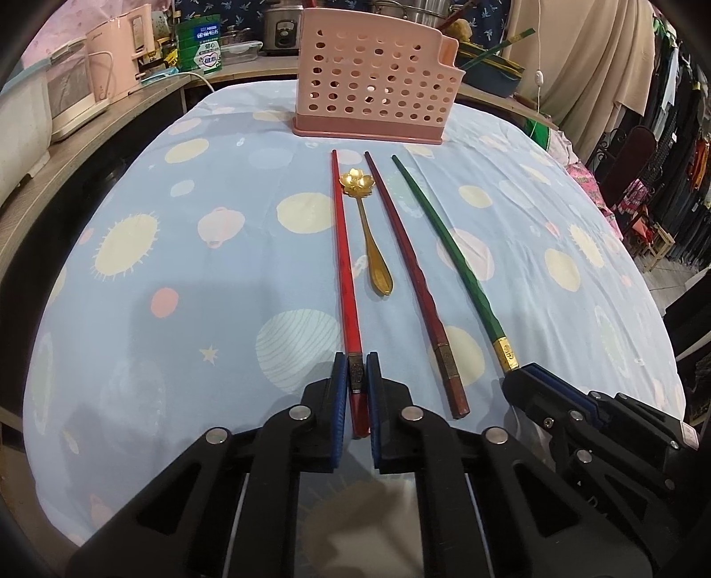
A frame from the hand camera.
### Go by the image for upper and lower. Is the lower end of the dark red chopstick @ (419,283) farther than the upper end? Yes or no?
No

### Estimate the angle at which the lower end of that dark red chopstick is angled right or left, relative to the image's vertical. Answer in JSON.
{"direction": "right", "degrees": 20}

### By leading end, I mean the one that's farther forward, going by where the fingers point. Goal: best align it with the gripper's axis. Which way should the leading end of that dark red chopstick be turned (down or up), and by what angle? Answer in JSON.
{"turn": "down", "degrees": 41}

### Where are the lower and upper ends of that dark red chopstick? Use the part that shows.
(462,418) and (365,152)

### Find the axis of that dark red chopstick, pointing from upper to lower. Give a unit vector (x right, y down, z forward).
[0.17, 0.82, -0.55]

